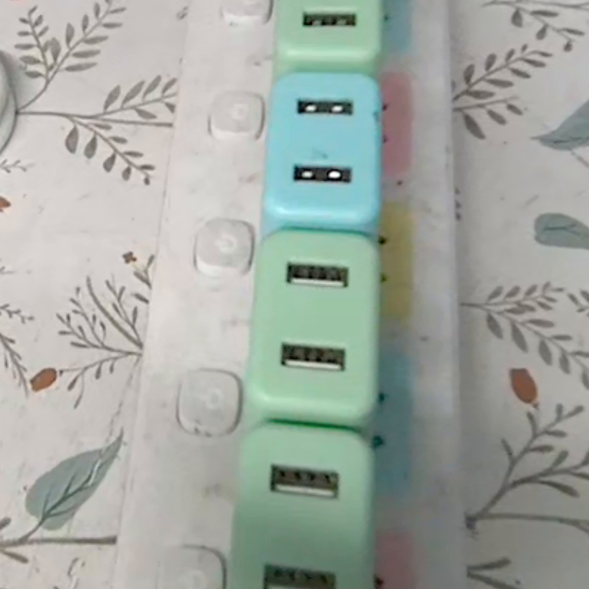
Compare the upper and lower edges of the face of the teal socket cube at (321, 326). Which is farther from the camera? Upper
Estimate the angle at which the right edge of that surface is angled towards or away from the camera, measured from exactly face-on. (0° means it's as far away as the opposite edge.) 4° away
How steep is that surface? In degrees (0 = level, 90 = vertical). 1°
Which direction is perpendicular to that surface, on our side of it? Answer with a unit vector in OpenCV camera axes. (0.04, -0.50, -0.86)
